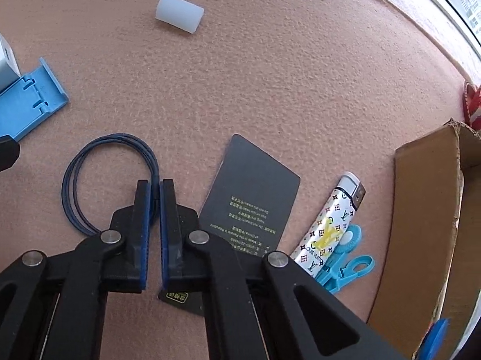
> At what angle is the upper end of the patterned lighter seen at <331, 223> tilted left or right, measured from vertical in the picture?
right by 31°
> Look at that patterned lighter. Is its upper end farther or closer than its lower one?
farther
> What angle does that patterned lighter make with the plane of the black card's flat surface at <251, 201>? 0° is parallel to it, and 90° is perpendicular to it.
1°
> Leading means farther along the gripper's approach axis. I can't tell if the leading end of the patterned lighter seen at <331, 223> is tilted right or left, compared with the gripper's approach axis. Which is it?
right
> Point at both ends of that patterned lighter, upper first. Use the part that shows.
<356, 175> and <301, 268>
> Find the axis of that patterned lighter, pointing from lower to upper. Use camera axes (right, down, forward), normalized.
x=0.61, y=-0.74, z=0.29
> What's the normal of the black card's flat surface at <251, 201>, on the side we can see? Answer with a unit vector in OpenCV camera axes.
x=0.32, y=-0.09, z=-0.94
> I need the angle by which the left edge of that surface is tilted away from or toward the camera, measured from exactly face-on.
toward the camera by 21°
